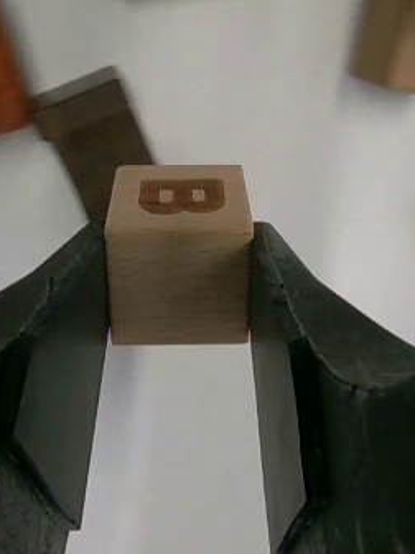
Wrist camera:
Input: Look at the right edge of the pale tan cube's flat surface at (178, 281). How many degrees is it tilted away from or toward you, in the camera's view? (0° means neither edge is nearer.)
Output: away by 1°
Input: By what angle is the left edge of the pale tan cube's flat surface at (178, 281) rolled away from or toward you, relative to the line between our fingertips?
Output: toward by 3°
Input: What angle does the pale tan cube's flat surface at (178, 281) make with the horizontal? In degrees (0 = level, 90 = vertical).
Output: 12°
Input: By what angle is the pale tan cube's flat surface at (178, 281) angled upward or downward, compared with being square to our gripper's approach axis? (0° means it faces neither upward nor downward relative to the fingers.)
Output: up by 26°
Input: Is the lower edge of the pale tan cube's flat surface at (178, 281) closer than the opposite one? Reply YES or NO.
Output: NO
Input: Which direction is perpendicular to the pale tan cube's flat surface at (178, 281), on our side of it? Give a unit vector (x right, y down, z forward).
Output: x=0.05, y=0.57, z=-0.82
